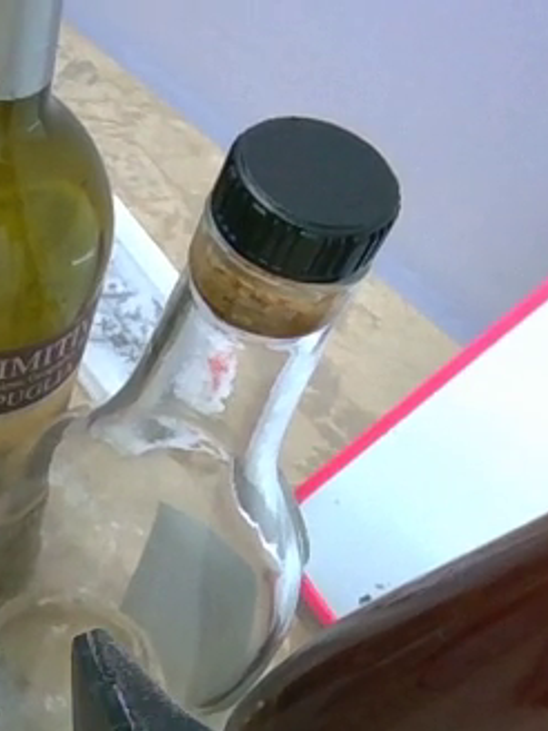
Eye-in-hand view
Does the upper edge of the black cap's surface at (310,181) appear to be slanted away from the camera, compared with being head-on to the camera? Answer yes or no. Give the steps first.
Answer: Normal (right, down, forward): (0.30, -0.61, -0.73)
Result: Yes
